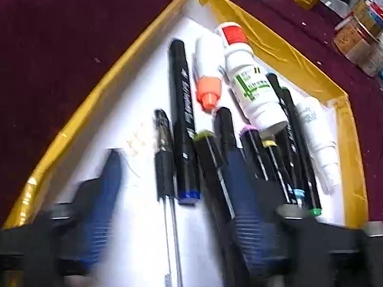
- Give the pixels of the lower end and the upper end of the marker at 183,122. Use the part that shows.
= 189,204 and 176,39
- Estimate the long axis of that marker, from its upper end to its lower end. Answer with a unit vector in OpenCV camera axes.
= [0.09, 0.86, -0.50]
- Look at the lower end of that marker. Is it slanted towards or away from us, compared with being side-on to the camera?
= towards us
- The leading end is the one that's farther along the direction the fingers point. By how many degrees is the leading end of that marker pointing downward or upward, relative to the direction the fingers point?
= upward by 32°
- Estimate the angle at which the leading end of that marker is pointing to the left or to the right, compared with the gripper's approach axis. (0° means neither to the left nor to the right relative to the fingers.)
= to the left by 3°
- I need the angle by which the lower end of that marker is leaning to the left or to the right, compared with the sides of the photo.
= to the right by 5°
